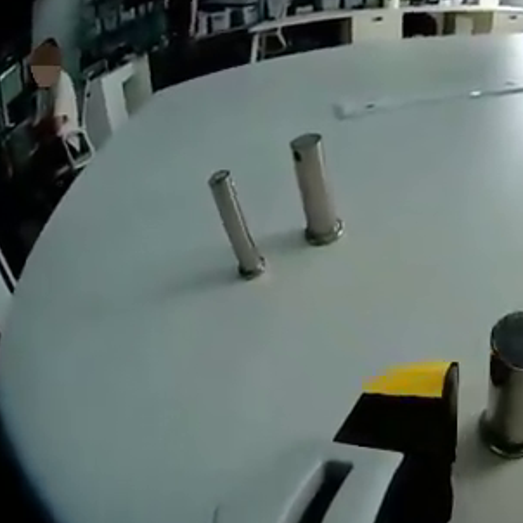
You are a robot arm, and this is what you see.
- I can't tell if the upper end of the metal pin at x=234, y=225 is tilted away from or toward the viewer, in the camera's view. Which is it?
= toward the viewer
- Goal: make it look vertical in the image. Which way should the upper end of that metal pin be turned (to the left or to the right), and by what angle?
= turn it to the right by 21 degrees
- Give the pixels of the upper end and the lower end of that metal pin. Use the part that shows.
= x=217, y=172 and x=256, y=276
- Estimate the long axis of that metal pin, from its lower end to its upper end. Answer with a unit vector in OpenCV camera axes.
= x=-0.33, y=-0.75, z=-0.58
